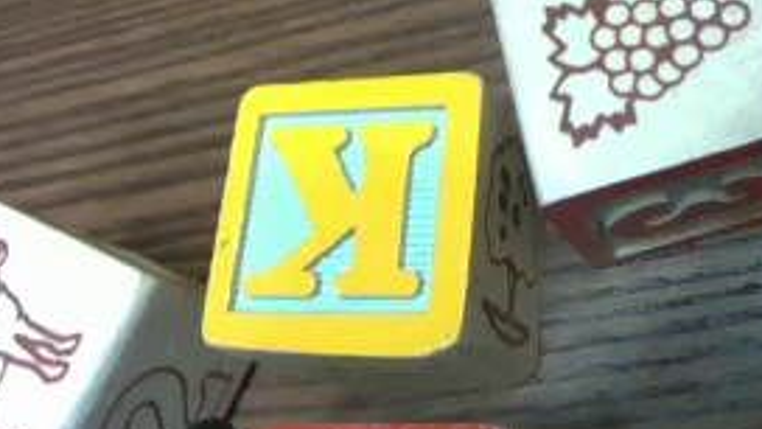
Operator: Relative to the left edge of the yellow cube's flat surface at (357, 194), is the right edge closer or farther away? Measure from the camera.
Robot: closer
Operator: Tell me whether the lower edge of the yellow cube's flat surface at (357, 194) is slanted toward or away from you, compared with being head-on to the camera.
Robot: toward
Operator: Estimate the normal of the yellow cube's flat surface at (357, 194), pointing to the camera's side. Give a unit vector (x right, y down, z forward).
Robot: (-0.39, -0.29, -0.88)
